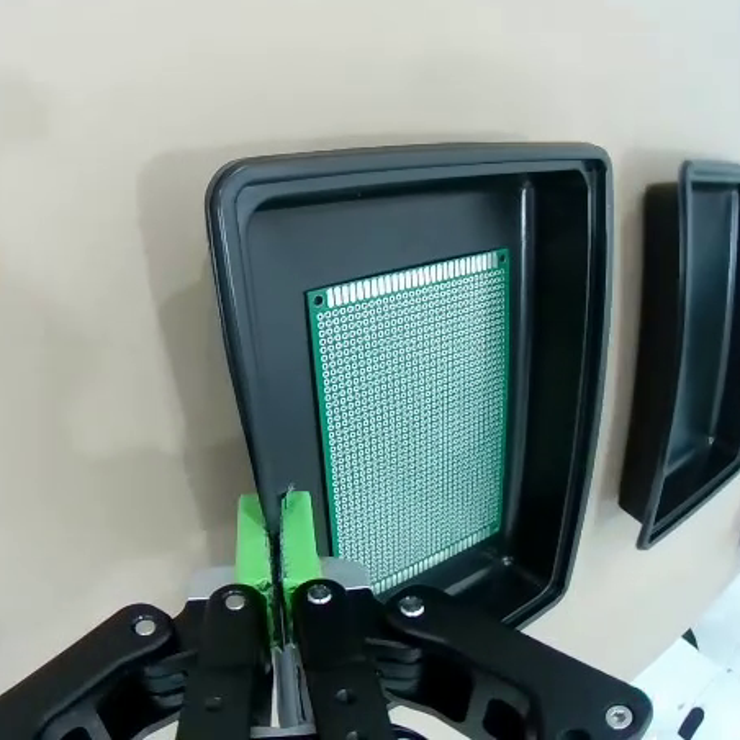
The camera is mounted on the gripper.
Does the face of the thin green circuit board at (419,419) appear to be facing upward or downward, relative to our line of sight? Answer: Down.
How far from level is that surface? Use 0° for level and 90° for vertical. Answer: 2 degrees.
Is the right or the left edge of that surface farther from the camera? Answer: Right.
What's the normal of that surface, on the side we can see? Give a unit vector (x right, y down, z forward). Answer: (0.55, 0.28, -0.79)
